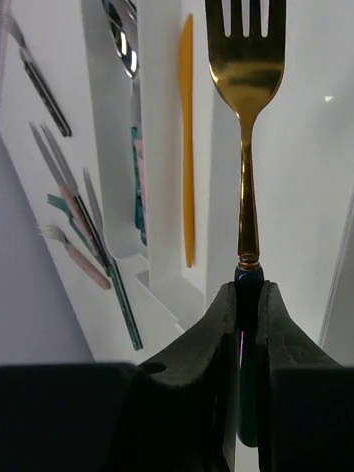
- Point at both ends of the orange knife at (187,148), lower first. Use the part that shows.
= (190,267) and (185,13)
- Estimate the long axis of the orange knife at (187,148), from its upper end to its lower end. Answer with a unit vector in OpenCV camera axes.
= [0.03, 0.91, 0.42]
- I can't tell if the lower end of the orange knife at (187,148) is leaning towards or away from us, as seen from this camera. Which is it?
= Away
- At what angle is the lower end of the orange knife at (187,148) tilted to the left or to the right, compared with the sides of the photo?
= Right by 1°
